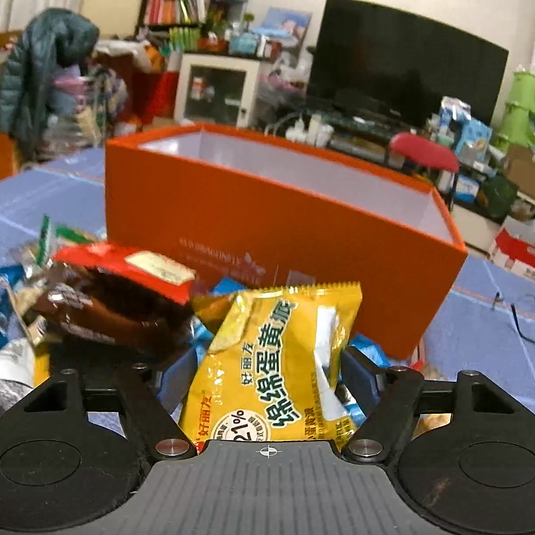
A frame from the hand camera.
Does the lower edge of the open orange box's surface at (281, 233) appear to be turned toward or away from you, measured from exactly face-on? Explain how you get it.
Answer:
Normal (right, down, forward): [-0.34, 0.46, -0.82]
Result: Away from me
